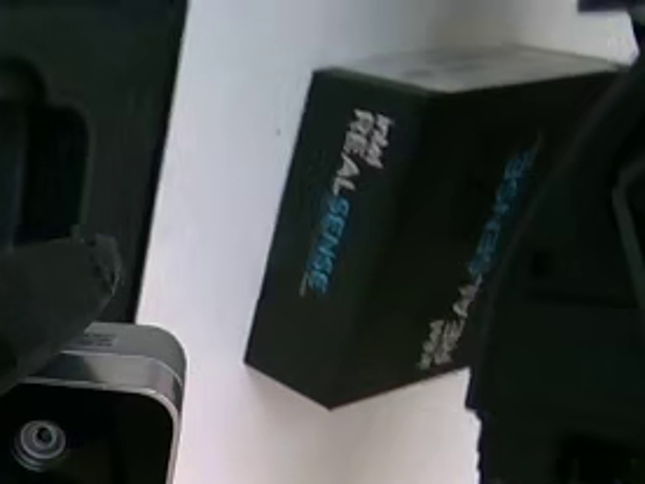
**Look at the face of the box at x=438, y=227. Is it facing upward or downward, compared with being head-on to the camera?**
downward

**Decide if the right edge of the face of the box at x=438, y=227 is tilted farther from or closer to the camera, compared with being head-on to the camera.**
farther from the camera

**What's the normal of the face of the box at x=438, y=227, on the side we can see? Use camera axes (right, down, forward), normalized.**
(0.68, 0.35, -0.65)

